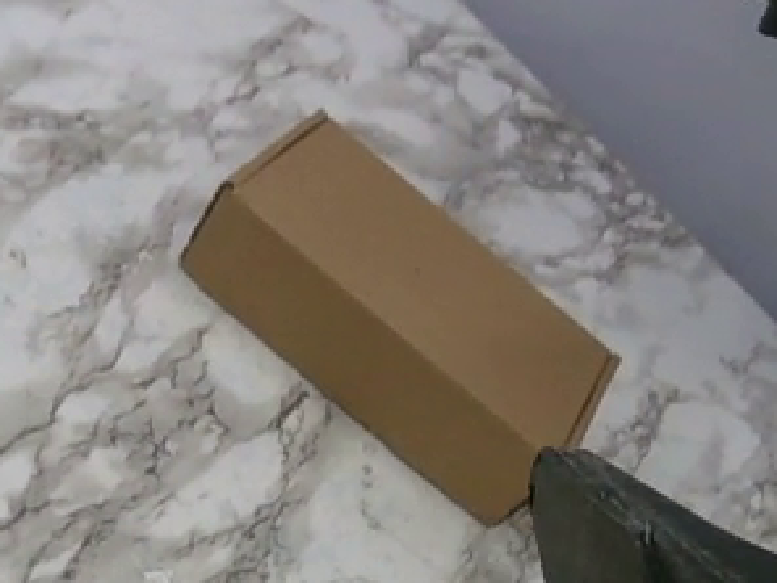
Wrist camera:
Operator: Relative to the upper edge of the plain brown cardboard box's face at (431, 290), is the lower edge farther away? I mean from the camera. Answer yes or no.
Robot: No.
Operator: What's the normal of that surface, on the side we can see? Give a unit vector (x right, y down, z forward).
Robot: (0.50, -0.61, -0.61)
